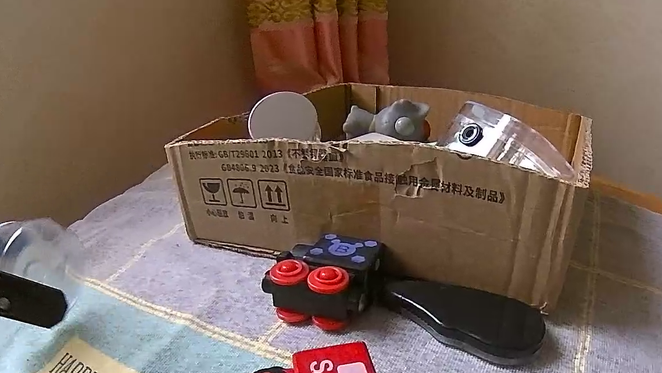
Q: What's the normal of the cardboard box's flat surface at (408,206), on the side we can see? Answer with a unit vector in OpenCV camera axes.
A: x=-0.48, y=0.34, z=-0.81
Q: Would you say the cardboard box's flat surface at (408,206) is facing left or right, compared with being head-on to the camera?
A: Left.
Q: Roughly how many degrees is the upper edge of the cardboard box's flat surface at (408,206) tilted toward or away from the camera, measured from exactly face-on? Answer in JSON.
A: {"direction": "toward", "degrees": 23}
